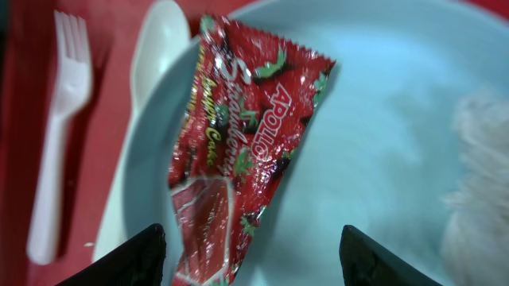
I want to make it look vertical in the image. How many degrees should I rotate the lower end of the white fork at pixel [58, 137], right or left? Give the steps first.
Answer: Ends: lower [34, 265]; upper [81, 18]
Result: Turn it 11° right
